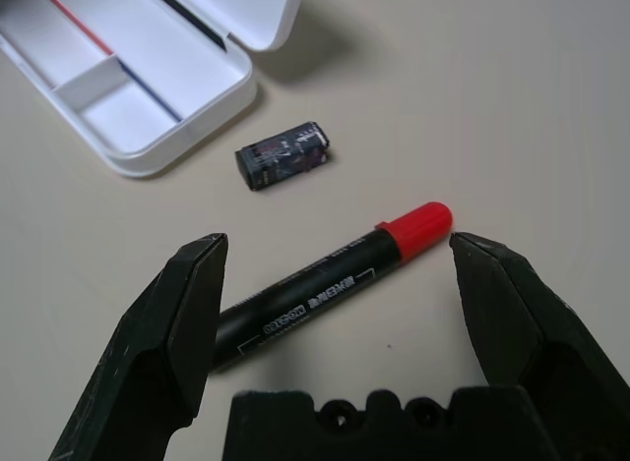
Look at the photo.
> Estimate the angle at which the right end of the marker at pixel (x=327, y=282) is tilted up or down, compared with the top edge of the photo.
up by 30°
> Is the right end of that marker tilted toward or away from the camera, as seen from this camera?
away
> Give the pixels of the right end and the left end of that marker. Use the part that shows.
(x=450, y=212) and (x=202, y=353)
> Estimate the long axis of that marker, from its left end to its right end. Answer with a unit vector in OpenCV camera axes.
(0.86, -0.45, 0.25)
